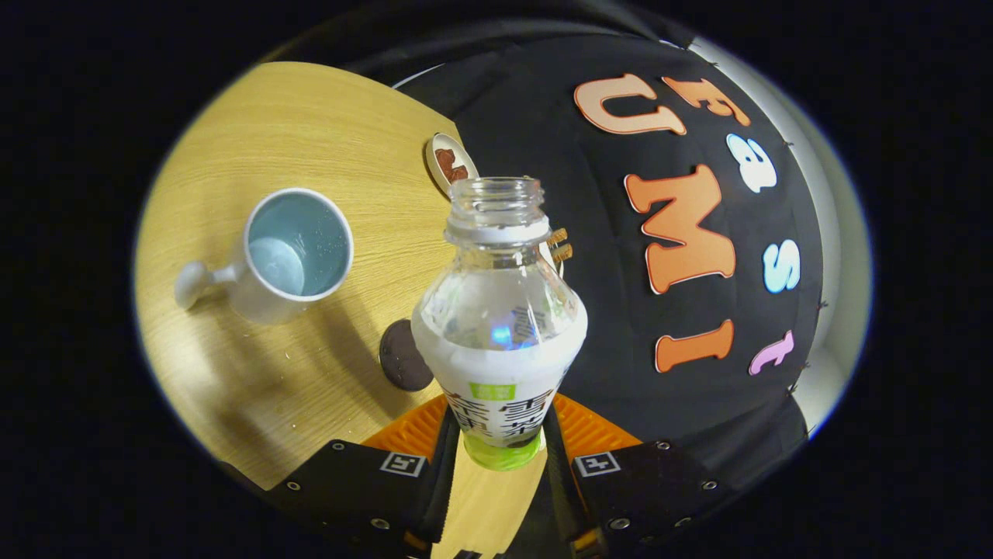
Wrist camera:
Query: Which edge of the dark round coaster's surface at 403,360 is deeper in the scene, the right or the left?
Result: Right
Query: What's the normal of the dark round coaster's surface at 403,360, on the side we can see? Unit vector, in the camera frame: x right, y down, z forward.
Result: x=0.91, y=-0.26, z=-0.33
